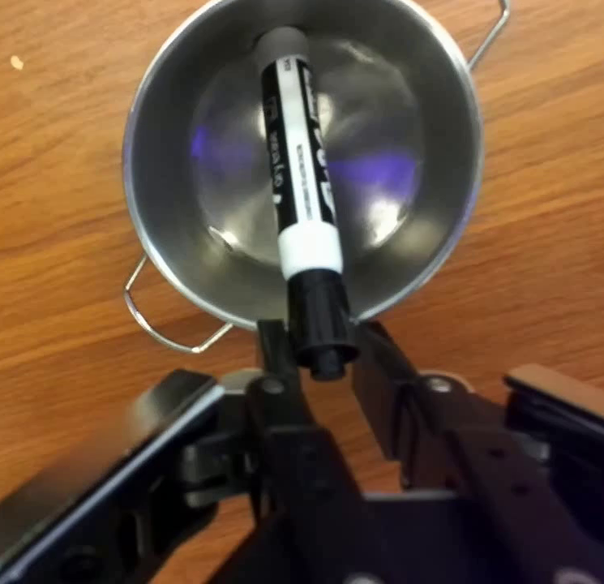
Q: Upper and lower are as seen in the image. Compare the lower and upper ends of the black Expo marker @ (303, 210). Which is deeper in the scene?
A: Upper.
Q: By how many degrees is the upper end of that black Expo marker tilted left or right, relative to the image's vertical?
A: Left by 7°.
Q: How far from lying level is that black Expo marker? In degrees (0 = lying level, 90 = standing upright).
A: 31°.
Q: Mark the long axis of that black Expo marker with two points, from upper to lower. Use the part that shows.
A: (281, 27) and (325, 380)
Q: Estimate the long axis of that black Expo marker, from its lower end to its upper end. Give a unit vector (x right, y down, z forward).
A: [-0.11, -0.94, 0.32]
